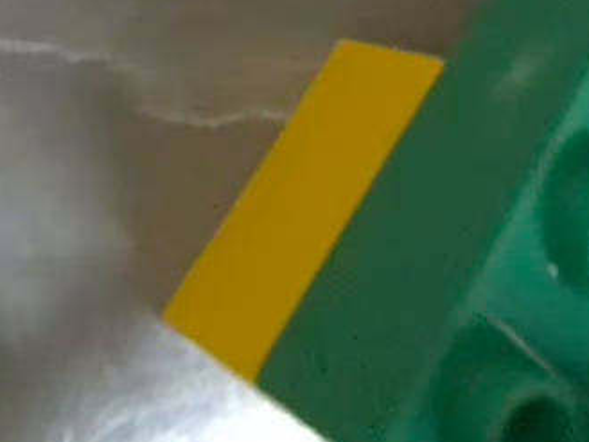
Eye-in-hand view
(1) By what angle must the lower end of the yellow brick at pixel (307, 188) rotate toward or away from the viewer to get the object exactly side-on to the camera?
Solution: Turn it 6 deg away from the viewer
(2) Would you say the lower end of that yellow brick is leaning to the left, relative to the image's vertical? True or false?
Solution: True
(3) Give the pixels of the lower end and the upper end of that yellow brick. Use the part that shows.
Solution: (206, 355) and (402, 32)
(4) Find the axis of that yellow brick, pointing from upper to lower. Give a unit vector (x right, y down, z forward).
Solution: [-0.55, 0.83, -0.07]
